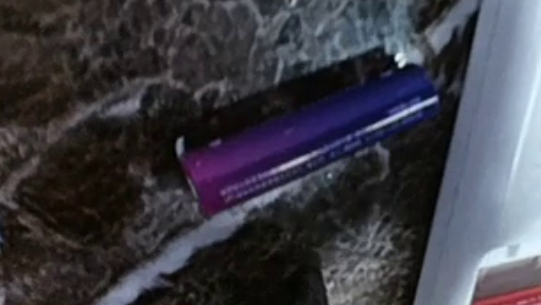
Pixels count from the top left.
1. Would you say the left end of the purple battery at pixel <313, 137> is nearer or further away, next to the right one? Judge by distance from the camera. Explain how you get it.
Ends: left <191, 187>; right <433, 84>
Axis, right to left (right, down, forward): x=-0.89, y=0.38, z=-0.24
Result: Nearer
